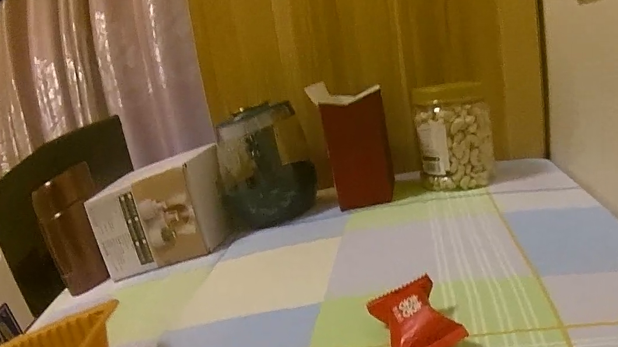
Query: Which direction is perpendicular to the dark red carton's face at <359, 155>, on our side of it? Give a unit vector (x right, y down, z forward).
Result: [-0.17, 0.25, -0.95]
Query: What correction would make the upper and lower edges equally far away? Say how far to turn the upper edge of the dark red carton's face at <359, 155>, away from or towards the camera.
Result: turn it away from the camera by 12°
